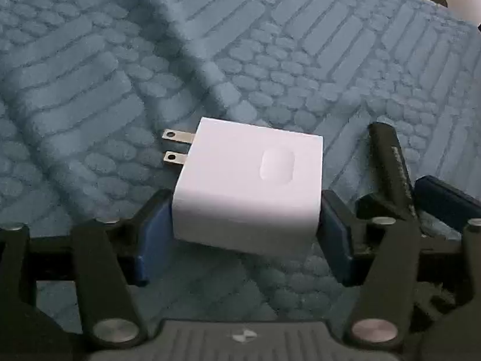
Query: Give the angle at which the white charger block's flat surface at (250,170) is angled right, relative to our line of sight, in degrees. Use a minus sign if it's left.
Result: 7
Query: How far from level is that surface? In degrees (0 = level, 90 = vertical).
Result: 22°.
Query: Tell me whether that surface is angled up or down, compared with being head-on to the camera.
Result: Up.
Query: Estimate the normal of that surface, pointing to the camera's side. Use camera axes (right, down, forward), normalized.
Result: x=0.08, y=-0.65, z=-0.76
